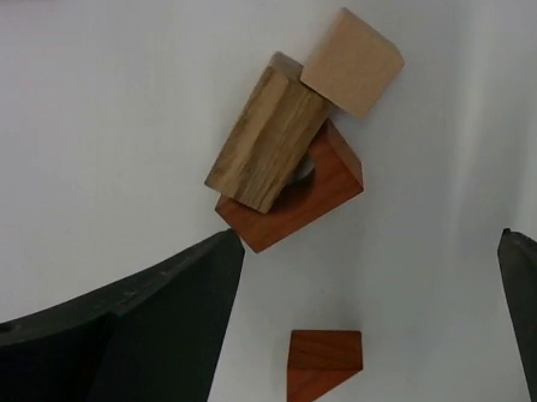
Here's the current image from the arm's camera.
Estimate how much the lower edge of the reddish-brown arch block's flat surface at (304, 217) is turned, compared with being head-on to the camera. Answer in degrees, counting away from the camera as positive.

31

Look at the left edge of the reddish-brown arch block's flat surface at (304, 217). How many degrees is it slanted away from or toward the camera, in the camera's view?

Away by 5 deg

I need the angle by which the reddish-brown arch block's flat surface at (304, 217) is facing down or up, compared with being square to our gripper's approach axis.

Up by 23 deg

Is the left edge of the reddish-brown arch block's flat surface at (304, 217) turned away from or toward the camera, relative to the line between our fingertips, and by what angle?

Toward by 4 deg

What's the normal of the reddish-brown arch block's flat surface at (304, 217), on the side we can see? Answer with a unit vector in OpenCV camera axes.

x=-0.14, y=0.48, z=-0.87

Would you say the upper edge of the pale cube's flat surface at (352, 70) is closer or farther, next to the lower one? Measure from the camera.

Closer

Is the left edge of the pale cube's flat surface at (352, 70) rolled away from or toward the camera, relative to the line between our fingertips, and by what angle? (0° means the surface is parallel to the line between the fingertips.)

Toward by 4 deg

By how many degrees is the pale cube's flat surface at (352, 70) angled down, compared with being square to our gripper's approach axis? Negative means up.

-23

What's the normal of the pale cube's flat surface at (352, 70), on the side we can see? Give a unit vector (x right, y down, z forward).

x=-0.14, y=0.48, z=-0.87

